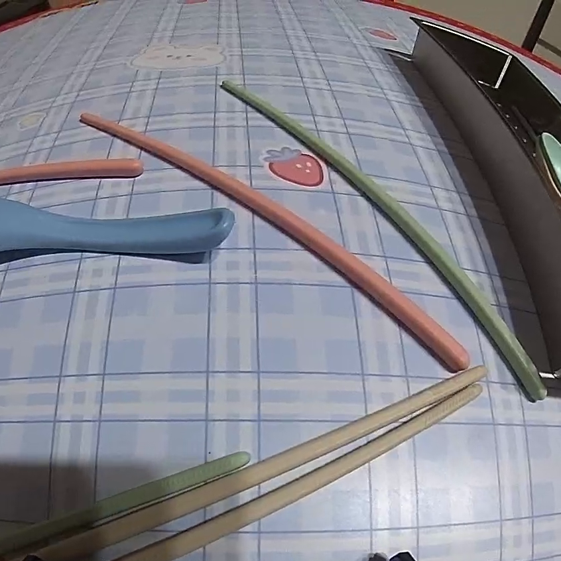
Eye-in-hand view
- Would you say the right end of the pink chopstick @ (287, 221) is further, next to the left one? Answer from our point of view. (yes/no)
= No
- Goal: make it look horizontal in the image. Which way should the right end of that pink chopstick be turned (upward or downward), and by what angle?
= Turn it upward by 33 degrees
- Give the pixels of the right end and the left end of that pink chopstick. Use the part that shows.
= (467, 367) and (80, 116)
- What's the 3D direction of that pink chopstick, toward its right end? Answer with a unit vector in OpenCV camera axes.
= [0.75, 0.58, -0.32]
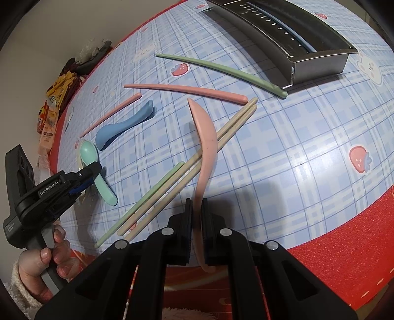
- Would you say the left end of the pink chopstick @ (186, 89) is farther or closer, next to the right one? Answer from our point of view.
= Farther
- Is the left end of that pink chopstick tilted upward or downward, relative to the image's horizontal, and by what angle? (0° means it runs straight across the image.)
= Upward by 7 degrees
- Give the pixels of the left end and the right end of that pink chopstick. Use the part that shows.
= (123, 86) and (247, 101)
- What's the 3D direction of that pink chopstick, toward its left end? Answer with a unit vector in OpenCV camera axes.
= [-0.80, -0.37, 0.47]
